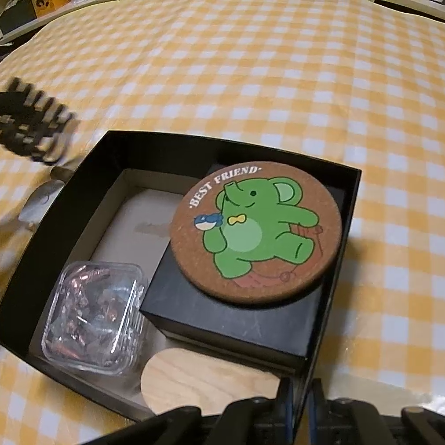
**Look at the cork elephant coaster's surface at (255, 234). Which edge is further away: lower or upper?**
The upper edge

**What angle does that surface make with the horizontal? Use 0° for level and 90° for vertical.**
6°

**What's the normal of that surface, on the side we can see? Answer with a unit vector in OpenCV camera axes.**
(-0.16, -0.59, -0.79)

